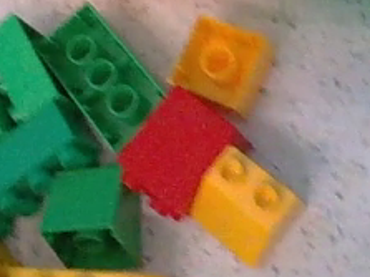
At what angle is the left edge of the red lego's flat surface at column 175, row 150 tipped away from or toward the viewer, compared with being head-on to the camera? 18 degrees away
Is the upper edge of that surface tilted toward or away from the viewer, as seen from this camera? Away
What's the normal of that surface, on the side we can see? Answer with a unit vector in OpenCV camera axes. [-0.29, -0.18, -0.94]
